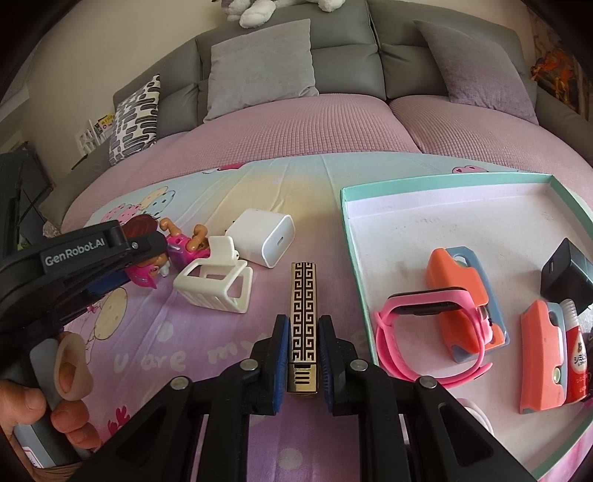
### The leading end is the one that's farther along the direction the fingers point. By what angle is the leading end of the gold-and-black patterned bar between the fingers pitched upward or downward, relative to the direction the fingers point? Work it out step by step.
Ends: upper column 305, row 262; lower column 301, row 394
Axis, lower to upper (right, down, forward): (0.04, -0.72, 0.69)
Fingers: (0.02, -0.17, 0.99)
Result: 36 degrees up

